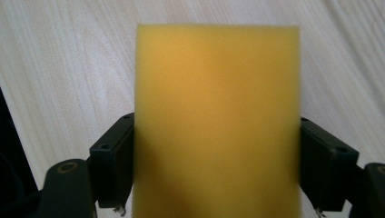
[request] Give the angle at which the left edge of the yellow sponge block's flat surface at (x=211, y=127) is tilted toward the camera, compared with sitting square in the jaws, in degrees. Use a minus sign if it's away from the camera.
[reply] -1
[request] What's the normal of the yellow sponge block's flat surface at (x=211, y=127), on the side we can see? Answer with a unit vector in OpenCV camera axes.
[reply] (-0.01, 0.06, -1.00)
